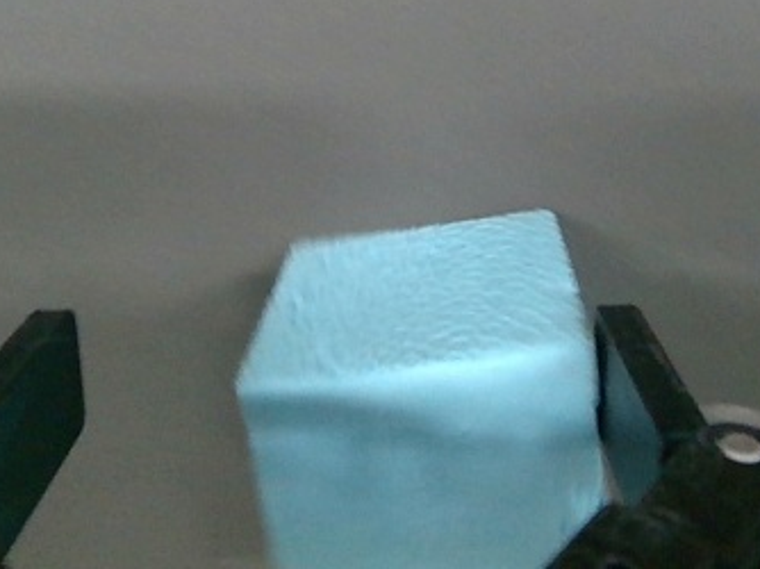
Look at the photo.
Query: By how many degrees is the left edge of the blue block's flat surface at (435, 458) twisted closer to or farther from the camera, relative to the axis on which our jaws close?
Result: Farther by 2°
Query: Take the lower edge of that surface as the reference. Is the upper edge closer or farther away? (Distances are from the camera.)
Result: Closer
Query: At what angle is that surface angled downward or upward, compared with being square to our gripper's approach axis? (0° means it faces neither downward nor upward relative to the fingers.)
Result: Down by 5°
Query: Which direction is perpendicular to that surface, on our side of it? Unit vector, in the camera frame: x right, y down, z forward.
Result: x=-0.05, y=0.44, z=-0.90
